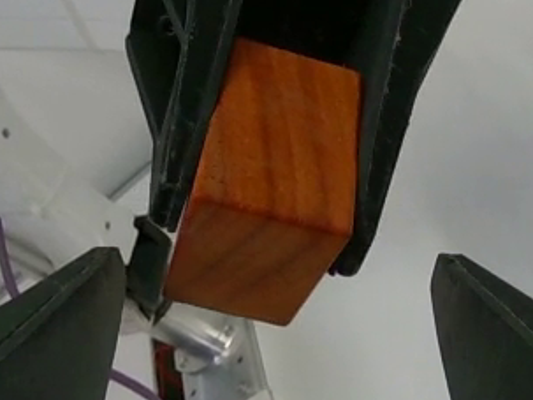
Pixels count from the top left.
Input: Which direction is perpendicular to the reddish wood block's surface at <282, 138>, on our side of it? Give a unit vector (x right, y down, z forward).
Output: x=0.22, y=-0.49, z=-0.84
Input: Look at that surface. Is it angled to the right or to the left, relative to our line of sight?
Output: right
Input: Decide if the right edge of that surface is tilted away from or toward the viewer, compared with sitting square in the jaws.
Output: away
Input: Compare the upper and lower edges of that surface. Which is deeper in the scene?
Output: upper
